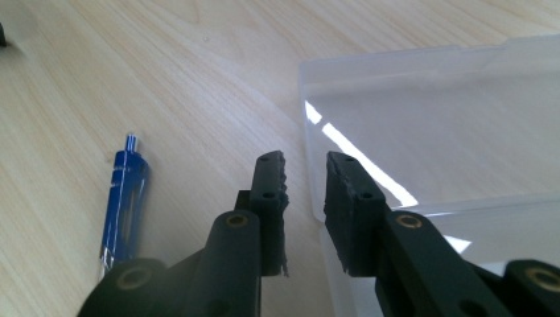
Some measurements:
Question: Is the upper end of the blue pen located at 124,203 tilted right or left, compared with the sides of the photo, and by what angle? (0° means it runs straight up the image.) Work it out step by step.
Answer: Ends: upper 134,135; lower 114,277
Result: Right by 8 degrees.

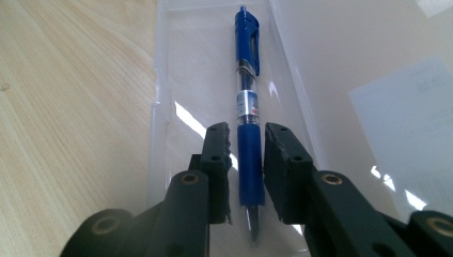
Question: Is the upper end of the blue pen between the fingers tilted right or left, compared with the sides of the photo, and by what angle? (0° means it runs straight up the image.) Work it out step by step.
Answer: Ends: upper 245,6; lower 252,243
Result: Left by 2 degrees.

